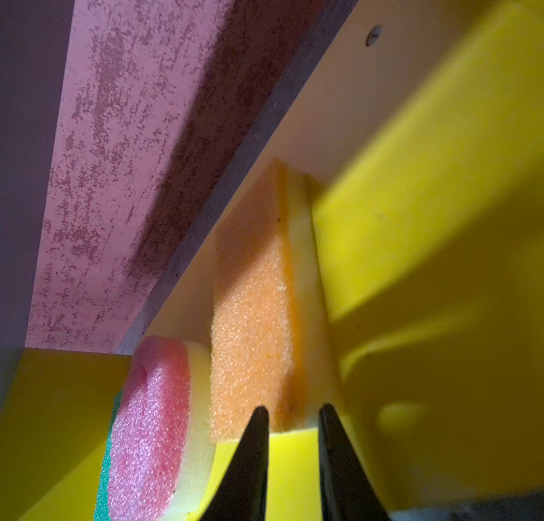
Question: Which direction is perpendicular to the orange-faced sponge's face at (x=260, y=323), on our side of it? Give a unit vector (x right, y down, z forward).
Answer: (-0.81, -0.24, -0.54)

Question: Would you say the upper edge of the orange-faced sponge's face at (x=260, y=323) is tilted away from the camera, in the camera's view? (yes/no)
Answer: Yes.

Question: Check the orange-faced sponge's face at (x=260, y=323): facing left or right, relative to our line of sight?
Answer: Left.

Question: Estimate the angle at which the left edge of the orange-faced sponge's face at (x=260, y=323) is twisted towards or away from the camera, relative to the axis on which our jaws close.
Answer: Away from the camera by 51°.

